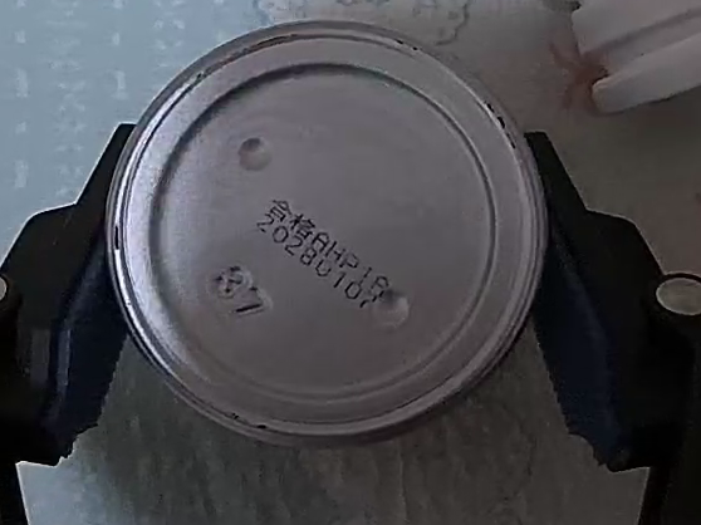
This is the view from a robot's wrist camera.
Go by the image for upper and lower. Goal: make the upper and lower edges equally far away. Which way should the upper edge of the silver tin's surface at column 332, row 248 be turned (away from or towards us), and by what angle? turn it away from us by 1°
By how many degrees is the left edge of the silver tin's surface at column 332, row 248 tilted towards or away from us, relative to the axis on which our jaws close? towards by 1°
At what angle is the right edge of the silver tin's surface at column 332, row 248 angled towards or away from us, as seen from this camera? away by 1°
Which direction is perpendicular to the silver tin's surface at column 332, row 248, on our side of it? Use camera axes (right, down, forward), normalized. (0.05, 0.03, -1.00)
